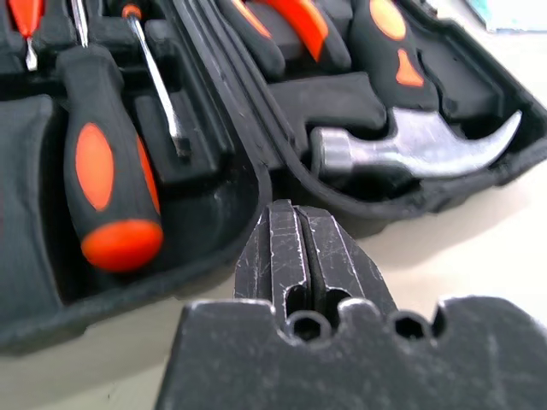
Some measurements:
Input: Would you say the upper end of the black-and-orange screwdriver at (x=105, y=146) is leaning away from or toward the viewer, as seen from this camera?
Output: away
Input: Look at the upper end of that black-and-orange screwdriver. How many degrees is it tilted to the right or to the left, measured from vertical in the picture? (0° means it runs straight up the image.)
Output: left by 11°
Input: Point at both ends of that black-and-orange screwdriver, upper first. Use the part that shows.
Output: (x=78, y=0) and (x=129, y=270)
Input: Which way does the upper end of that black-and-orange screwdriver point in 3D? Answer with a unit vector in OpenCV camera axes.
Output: [-0.36, -0.83, 0.43]
